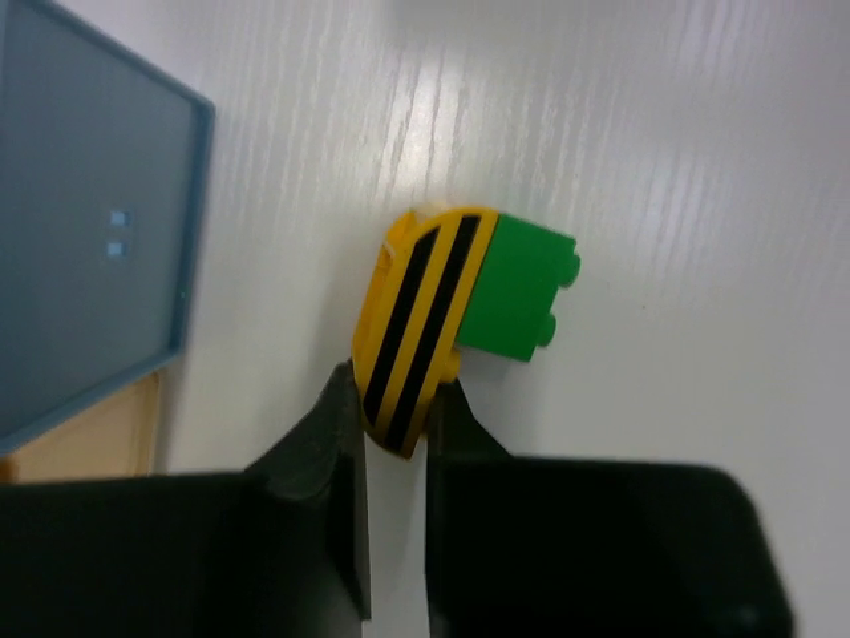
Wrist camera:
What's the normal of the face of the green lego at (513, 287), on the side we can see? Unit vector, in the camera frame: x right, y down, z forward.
x=0.12, y=0.23, z=-0.97
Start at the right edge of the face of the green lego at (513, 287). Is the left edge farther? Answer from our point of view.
Nope
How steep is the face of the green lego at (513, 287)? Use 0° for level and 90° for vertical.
7°
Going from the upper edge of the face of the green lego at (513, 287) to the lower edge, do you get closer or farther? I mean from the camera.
Farther
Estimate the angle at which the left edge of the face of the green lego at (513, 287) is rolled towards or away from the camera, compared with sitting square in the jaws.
Towards the camera by 7°
